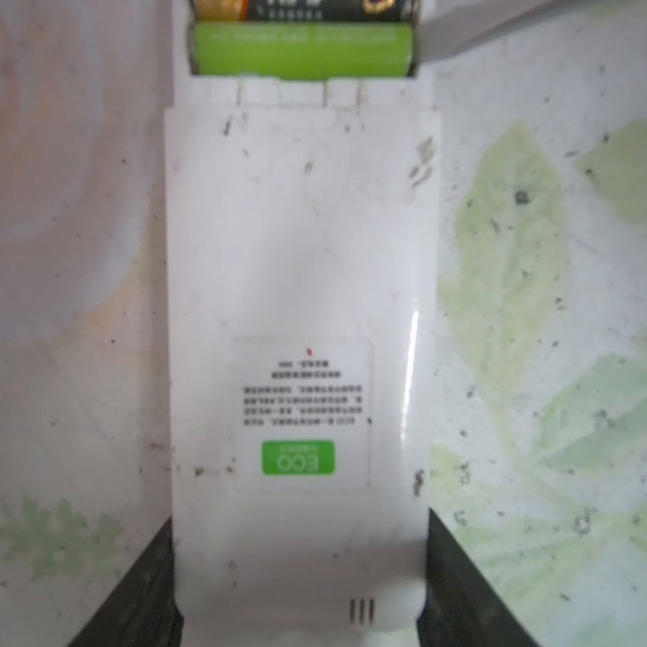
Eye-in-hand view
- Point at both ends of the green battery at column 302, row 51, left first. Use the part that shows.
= column 192, row 52 and column 413, row 50
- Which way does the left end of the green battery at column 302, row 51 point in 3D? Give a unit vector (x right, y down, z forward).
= (-1.00, 0.01, -0.06)
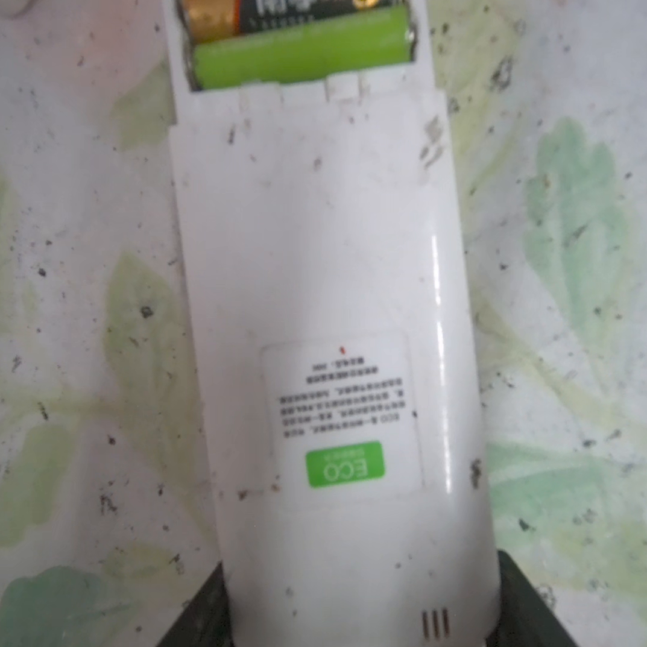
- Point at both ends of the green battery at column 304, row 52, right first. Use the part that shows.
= column 413, row 35 and column 193, row 70
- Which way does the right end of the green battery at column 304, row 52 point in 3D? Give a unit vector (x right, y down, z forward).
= (0.98, -0.14, -0.11)
